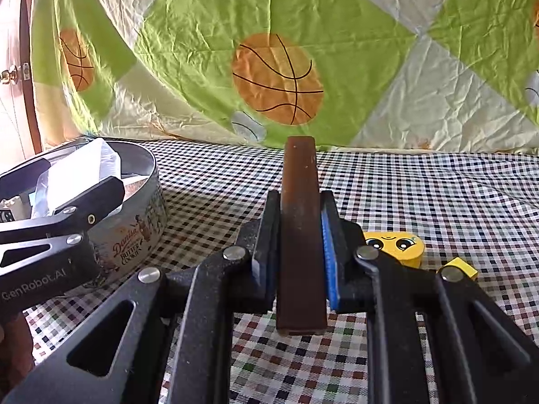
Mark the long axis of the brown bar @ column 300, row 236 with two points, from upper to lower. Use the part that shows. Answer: column 300, row 136 and column 299, row 335
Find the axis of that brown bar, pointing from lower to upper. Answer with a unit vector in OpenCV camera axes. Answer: [0.08, -0.81, 0.59]
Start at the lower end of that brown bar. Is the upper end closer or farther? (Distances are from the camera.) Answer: farther
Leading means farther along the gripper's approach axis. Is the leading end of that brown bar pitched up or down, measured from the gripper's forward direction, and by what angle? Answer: up by 24 degrees
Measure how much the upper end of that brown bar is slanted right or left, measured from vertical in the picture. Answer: 0 degrees
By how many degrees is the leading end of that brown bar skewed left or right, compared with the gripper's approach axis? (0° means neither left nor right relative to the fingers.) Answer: 0 degrees
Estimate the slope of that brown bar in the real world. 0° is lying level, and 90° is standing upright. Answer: 22 degrees
